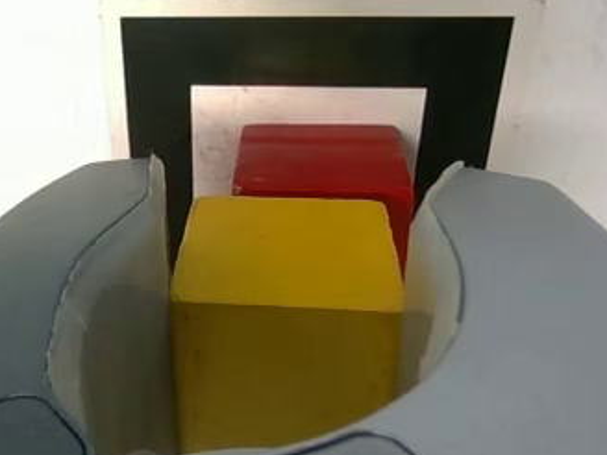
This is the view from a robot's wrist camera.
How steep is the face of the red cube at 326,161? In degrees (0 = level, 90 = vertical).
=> 89 degrees.
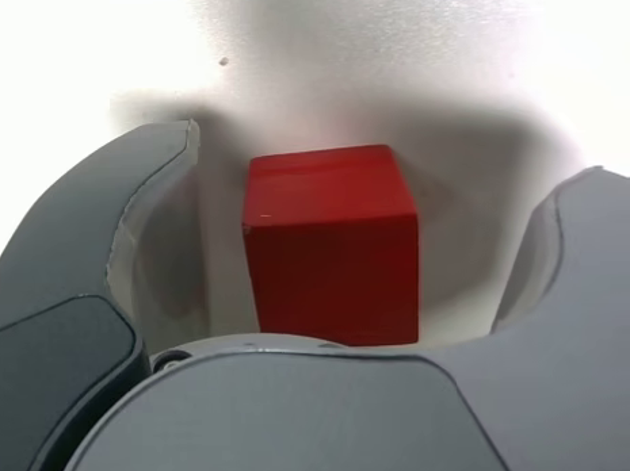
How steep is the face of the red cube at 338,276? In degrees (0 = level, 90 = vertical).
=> 4 degrees.
